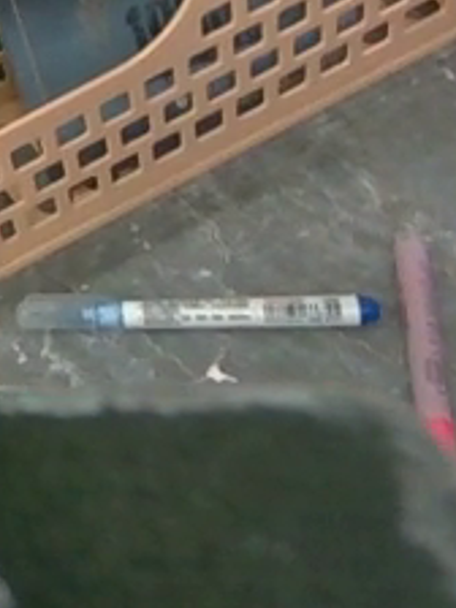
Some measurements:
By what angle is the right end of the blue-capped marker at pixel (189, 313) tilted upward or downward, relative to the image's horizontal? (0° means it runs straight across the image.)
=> upward by 1 degree
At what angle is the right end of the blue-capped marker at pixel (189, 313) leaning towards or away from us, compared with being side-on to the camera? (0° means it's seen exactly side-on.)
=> towards us by 2 degrees
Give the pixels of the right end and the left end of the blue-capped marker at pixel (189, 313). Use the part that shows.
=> (381, 311) and (17, 315)
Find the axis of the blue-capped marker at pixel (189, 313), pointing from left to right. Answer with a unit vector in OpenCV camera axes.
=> [1.00, -0.06, -0.01]
